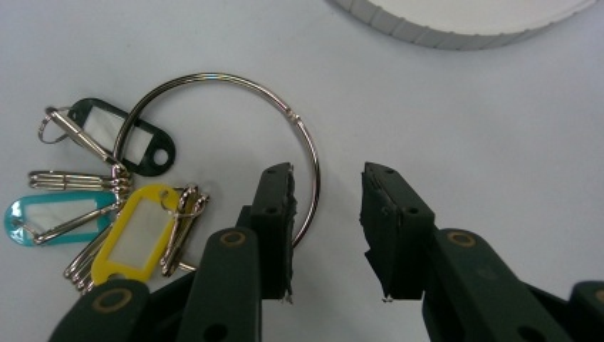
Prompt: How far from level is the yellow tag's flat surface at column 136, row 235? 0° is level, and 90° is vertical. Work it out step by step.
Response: Normal (right, down, forward): (0.37, 0.10, -0.92)
Up: (0.02, 0.05, -1.00)
Result: 21 degrees

